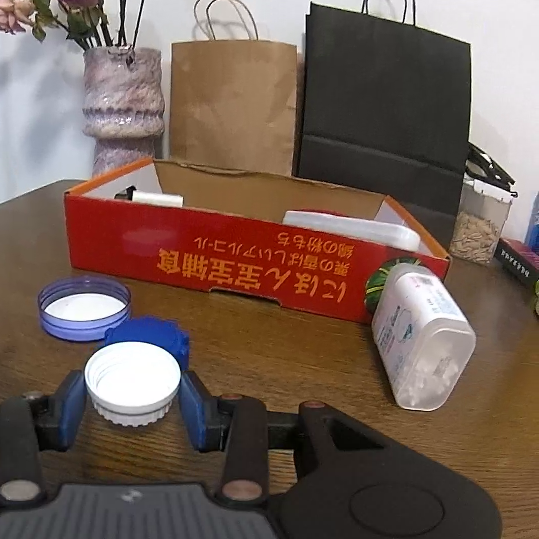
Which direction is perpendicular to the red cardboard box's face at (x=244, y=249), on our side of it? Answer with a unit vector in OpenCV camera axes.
(-0.07, 0.46, -0.89)
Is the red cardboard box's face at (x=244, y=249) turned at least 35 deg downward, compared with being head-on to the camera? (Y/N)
N
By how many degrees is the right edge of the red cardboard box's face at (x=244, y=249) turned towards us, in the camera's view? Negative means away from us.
8
